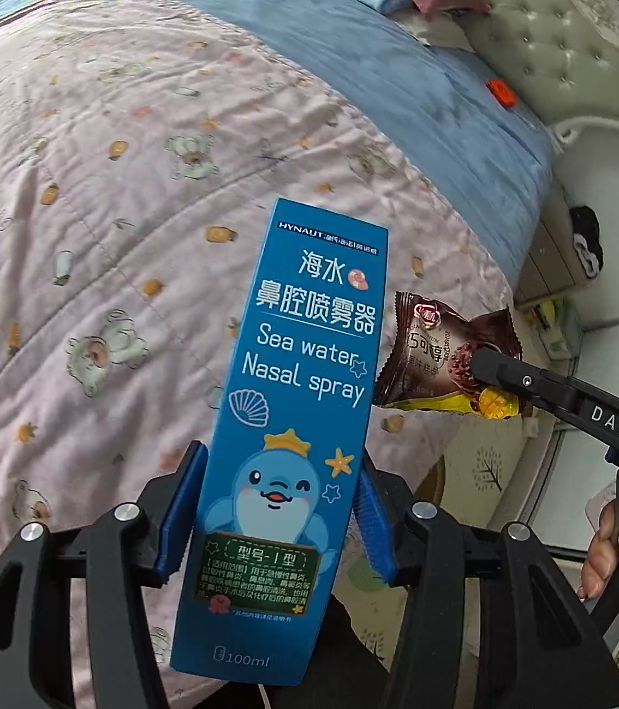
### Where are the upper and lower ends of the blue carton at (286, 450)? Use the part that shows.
(333, 207) and (228, 684)

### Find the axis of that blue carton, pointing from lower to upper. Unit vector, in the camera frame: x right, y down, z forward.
(0.19, -0.93, 0.31)

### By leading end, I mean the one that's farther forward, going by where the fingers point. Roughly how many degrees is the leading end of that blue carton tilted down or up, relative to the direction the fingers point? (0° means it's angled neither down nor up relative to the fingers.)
up by 60°

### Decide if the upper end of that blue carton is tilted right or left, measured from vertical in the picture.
right

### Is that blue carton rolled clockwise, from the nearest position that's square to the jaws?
yes

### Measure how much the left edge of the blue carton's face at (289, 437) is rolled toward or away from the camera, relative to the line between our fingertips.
toward by 5°

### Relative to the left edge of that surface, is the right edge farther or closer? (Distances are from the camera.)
farther

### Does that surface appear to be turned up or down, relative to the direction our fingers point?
up

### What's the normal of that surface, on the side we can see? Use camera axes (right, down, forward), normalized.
(0.21, -0.26, -0.94)

